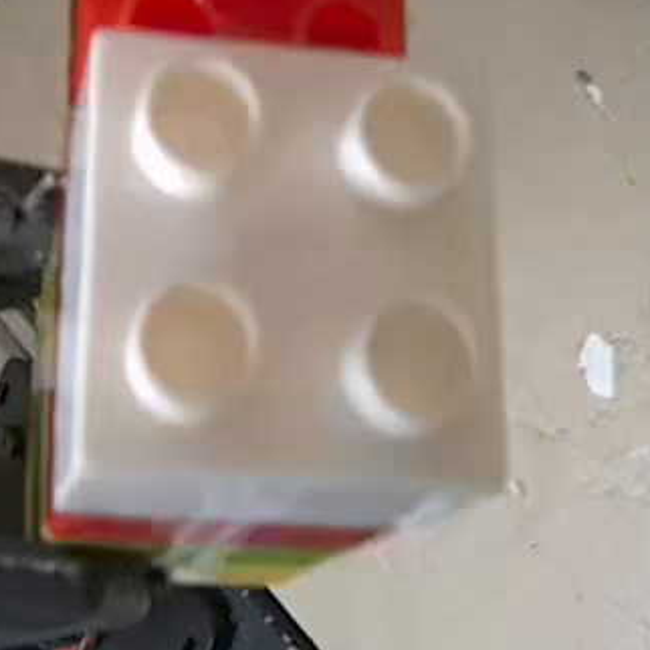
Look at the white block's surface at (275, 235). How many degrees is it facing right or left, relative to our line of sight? 5° right.
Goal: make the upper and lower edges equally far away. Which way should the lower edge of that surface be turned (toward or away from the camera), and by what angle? Turn it 13° away from the camera.
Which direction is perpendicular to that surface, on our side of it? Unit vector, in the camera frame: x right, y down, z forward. (0.13, -0.16, -0.98)
